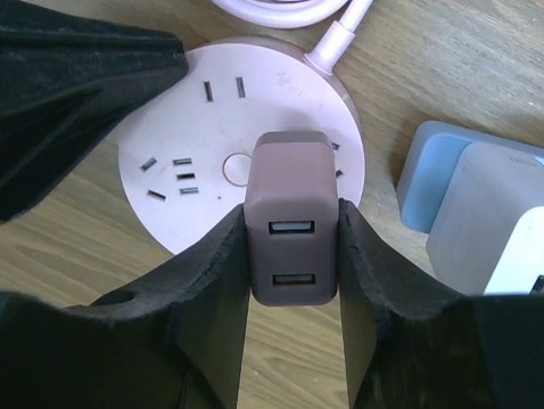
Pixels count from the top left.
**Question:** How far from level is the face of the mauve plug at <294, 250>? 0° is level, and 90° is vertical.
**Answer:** 2 degrees

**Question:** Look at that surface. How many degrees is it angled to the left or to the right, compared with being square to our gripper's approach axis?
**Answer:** Right by 1 degree

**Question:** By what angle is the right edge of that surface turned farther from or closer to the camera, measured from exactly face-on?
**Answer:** Closer by 2 degrees

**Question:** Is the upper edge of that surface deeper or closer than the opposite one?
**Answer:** Closer

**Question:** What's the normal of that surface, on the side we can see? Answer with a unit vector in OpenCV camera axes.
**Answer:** [-0.07, 0.40, -0.92]

